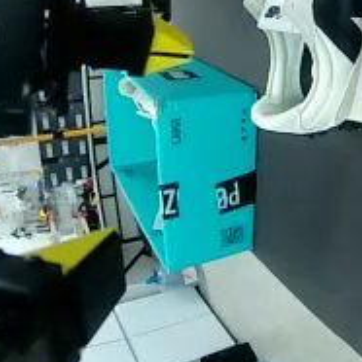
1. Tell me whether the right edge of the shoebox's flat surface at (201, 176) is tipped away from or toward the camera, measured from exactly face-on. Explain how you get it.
Normal (right, down, forward): [0.37, 0.42, -0.83]
Result: away
